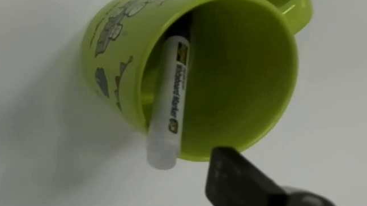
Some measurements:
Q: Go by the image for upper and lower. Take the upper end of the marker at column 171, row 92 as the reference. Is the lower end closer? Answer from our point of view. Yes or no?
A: yes
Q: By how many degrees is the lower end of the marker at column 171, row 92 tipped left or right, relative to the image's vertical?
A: left by 7 deg
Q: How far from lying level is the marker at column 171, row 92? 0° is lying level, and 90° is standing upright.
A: 50 deg
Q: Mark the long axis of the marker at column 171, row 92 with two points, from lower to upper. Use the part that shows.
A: column 161, row 169 and column 180, row 13
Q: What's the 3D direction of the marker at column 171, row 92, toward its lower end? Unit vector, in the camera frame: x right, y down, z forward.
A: [-0.05, 0.67, -0.74]
